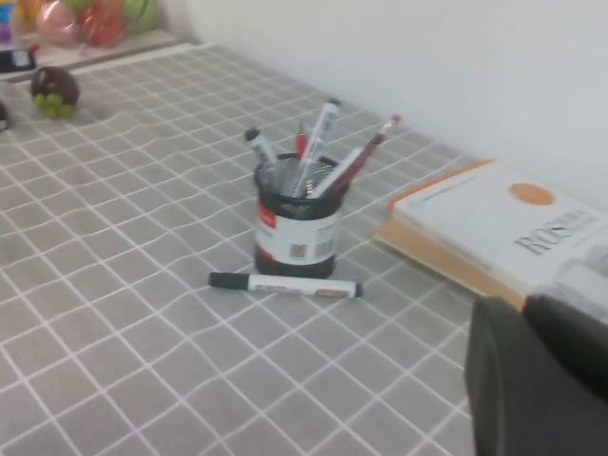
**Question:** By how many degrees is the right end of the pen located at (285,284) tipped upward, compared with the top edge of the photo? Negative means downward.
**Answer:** -4

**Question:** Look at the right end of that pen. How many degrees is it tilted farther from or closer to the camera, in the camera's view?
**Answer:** 2 deg closer.

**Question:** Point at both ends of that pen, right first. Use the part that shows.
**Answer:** (362,290) and (208,279)

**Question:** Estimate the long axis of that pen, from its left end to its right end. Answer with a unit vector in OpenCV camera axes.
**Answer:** x=1.00, y=0.07, z=0.00

